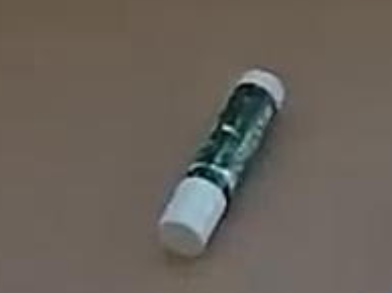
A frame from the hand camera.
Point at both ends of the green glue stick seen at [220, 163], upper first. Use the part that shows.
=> [272, 73] and [169, 252]
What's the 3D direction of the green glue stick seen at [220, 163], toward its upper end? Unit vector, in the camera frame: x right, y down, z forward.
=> x=0.40, y=-0.67, z=0.63
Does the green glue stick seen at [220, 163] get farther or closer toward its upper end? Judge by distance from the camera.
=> Farther
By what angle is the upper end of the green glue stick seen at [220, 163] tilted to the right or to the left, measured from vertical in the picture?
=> 30 degrees right
